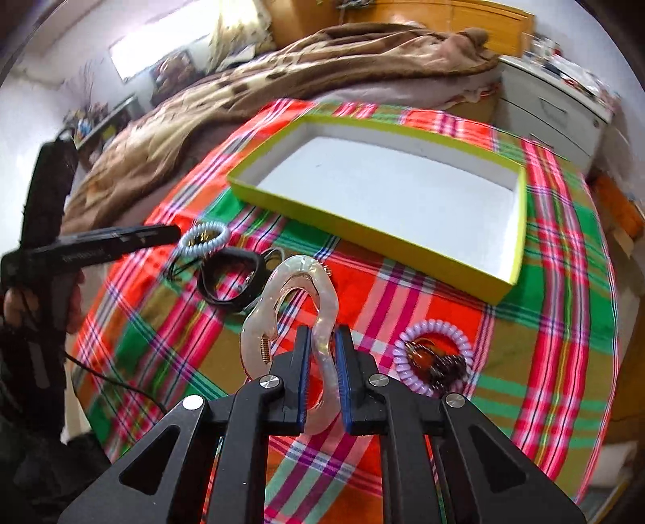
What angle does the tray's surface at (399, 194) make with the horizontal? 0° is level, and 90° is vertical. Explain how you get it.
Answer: Normal (right, down, forward): x=-0.19, y=-0.53, z=-0.83
Up: x=-0.19, y=-0.53, z=-0.83
Result: 0 degrees
